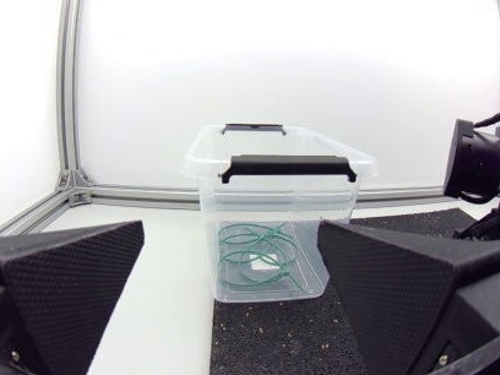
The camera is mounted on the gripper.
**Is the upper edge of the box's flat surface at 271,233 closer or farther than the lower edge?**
closer

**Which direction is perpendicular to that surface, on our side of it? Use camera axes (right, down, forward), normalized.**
[0.06, 0.45, -0.89]

